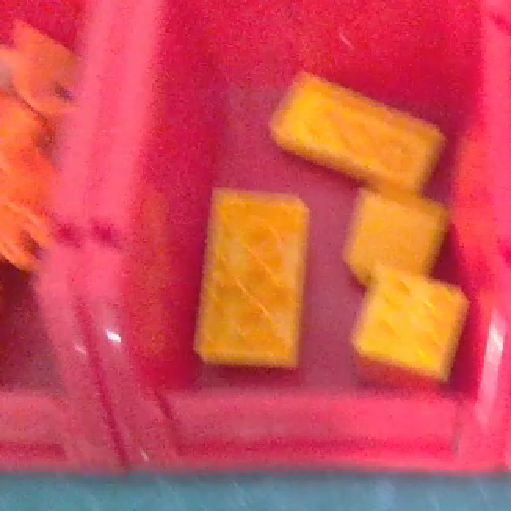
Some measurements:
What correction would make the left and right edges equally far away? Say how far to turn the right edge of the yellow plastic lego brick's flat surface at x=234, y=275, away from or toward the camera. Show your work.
Normal (right, down, forward): (-0.12, -0.42, -0.90)
Result: Turn it 10° away from the camera
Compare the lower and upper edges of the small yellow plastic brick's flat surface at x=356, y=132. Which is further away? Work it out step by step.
Normal (right, down, forward): (-0.15, -0.32, -0.93)
Result: Upper
